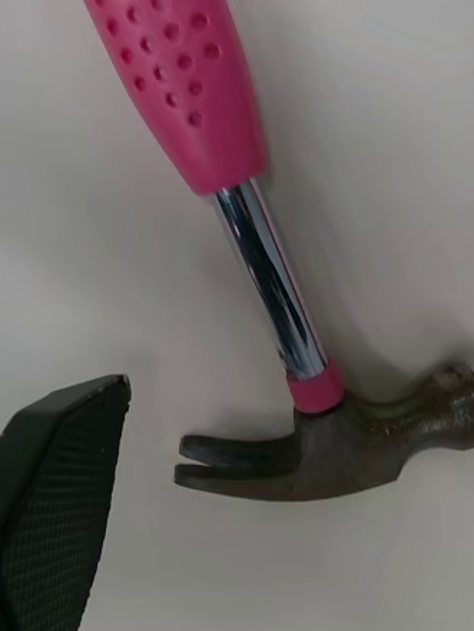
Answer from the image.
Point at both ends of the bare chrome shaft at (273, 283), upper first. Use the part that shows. (232, 185) and (313, 378)
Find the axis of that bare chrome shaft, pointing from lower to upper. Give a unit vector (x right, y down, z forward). (-0.39, -0.85, -0.35)
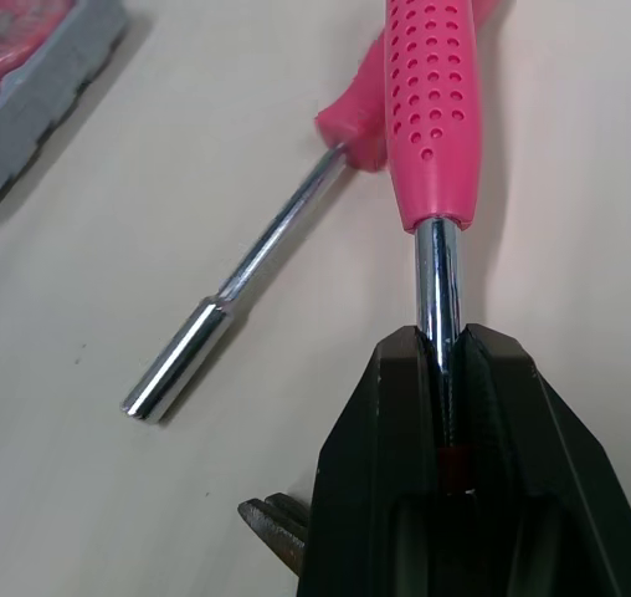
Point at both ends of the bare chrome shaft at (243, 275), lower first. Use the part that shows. (133, 417) and (343, 147)
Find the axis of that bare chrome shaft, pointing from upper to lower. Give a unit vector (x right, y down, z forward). (-0.56, 0.80, -0.21)
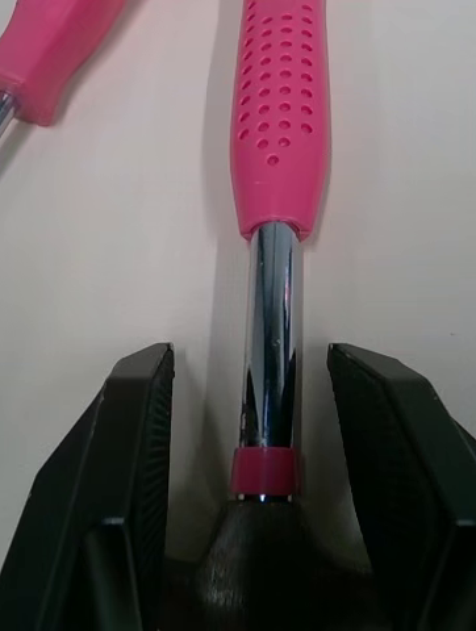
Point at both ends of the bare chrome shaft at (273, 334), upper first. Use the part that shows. (274, 222) and (270, 447)
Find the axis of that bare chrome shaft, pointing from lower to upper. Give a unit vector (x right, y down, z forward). (0.04, -0.93, 0.36)
